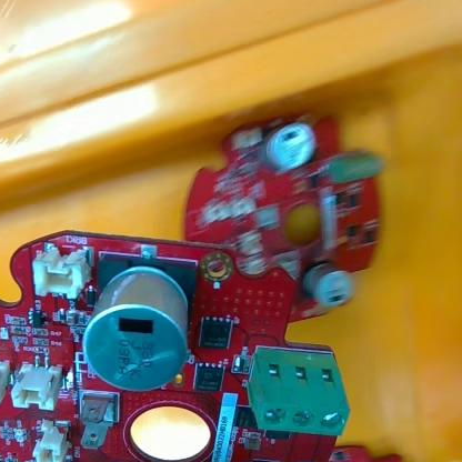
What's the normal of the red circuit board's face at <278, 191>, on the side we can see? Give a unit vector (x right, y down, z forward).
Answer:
(0.21, 0.19, -0.96)
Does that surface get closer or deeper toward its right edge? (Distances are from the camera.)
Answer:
Deeper.
